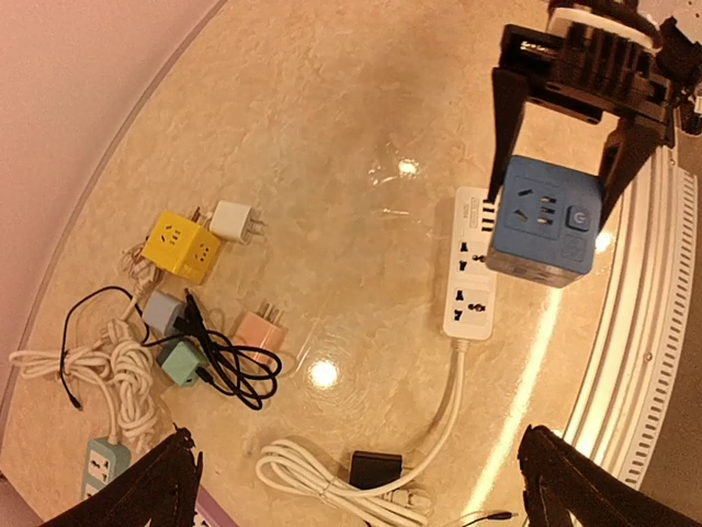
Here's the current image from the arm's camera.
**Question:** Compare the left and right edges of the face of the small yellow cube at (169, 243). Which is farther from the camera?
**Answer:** The left edge

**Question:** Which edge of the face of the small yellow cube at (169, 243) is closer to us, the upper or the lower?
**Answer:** The lower edge

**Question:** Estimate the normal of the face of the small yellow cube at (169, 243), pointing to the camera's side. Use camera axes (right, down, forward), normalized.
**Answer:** x=-0.09, y=-0.27, z=-0.96

